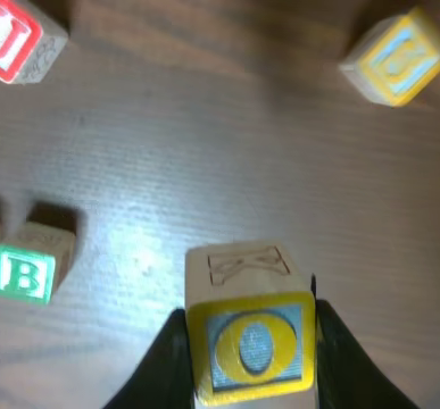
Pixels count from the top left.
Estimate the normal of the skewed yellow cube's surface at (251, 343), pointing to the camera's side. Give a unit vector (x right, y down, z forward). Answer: [0.04, 0.26, -0.96]
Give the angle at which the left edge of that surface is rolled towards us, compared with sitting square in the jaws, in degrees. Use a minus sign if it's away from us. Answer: 6
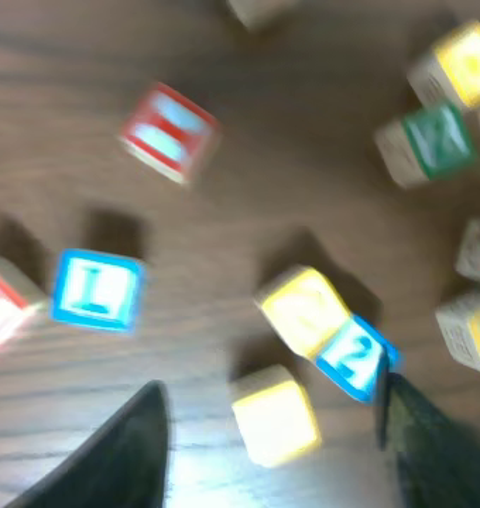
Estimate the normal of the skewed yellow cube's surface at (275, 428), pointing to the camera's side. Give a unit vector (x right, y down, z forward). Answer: [0.09, 0.00, -1.00]
